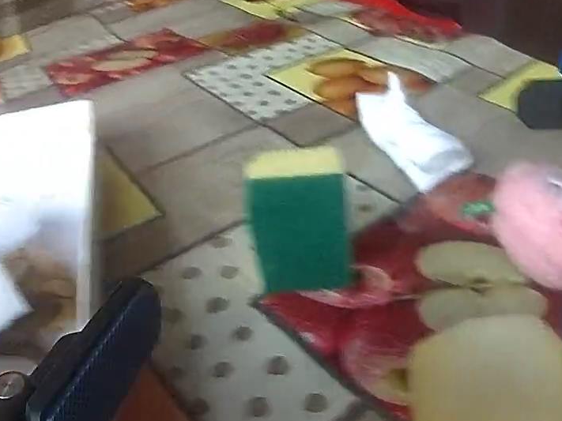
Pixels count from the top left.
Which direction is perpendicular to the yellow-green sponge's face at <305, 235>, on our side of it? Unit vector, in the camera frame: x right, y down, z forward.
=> x=0.01, y=0.51, z=-0.86
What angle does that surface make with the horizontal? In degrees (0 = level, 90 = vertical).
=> 82 degrees
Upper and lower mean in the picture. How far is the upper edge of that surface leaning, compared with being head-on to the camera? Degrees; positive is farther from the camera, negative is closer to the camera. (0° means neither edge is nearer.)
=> -34
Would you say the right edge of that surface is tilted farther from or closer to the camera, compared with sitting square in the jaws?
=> farther
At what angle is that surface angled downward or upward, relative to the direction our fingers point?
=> down by 9 degrees
